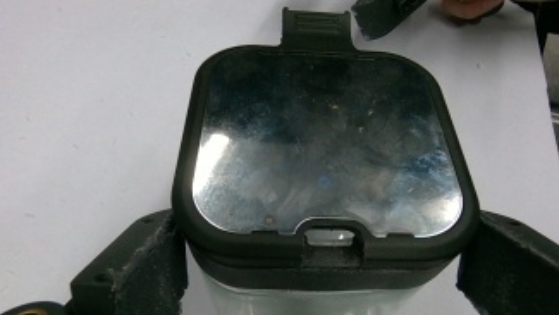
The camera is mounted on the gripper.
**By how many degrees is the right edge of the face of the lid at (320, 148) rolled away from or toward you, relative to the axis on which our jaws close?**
3° away

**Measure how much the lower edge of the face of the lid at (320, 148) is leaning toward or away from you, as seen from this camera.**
39° toward

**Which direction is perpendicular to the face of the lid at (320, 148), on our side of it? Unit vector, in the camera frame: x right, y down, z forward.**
x=0.04, y=-0.61, z=-0.79

